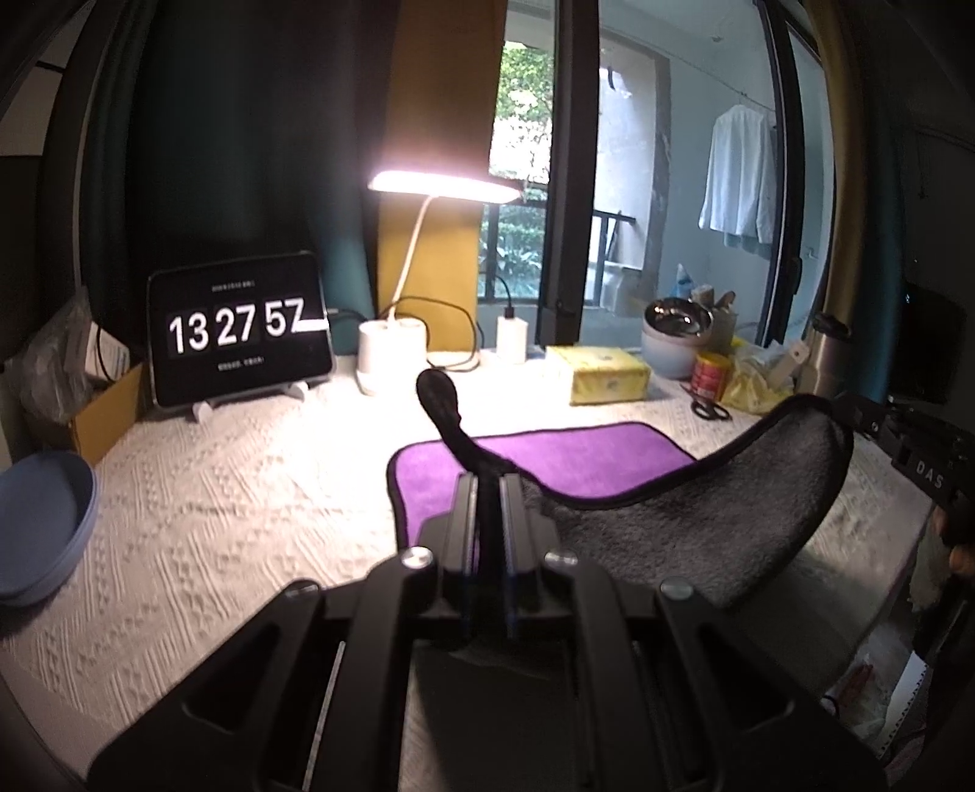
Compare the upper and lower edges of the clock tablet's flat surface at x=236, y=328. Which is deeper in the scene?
upper
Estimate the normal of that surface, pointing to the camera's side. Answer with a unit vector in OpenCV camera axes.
(0.59, -0.11, -0.80)
